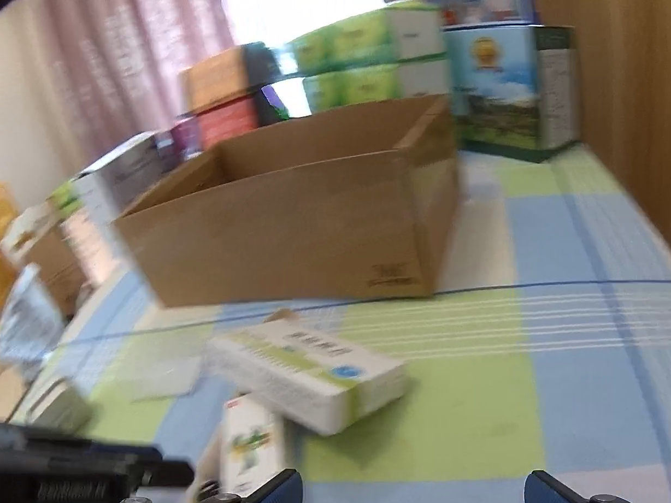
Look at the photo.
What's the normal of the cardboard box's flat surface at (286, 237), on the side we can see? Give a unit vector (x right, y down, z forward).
(-0.33, 0.58, -0.75)

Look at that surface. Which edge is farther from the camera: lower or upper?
Lower.

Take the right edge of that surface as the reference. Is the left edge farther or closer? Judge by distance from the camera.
Farther.

